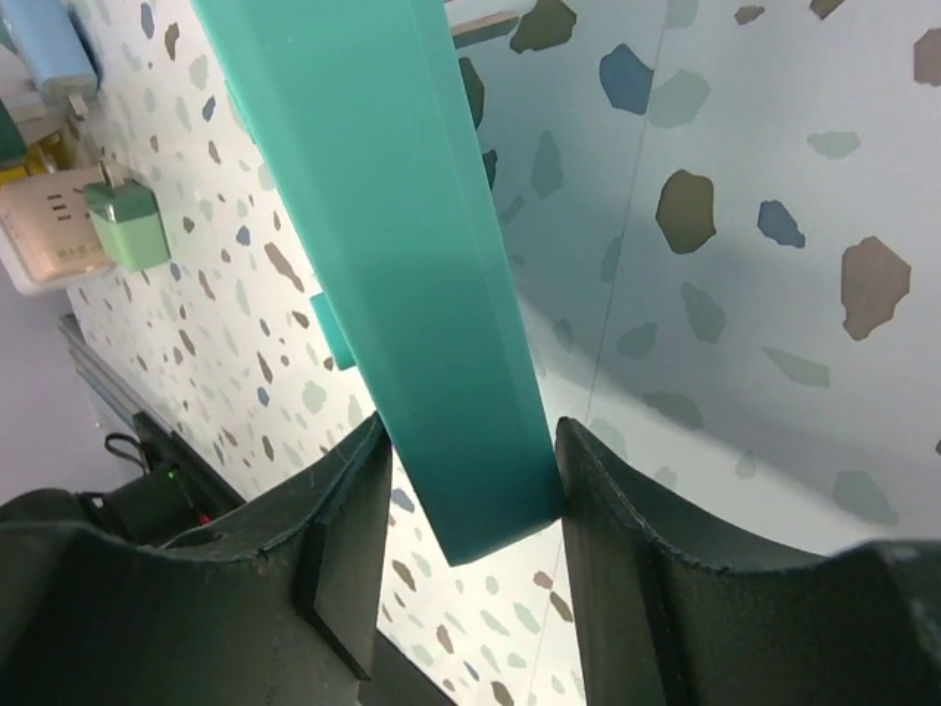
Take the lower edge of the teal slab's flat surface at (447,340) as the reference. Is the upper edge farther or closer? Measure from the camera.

Closer.

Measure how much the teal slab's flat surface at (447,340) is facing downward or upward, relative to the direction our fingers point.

Up by 32 degrees.

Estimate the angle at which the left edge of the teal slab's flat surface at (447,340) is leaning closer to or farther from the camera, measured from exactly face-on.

Closer by 7 degrees.

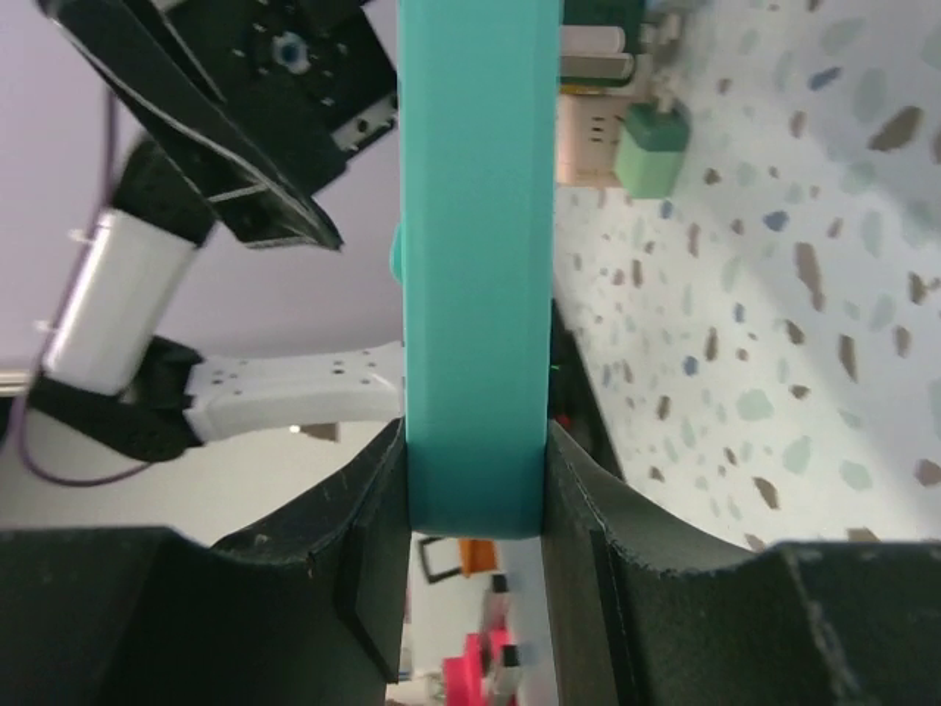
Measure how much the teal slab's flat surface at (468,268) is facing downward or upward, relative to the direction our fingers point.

Up by 41 degrees.

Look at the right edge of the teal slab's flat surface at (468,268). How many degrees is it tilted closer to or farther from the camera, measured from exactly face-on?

Closer by 1 degree.

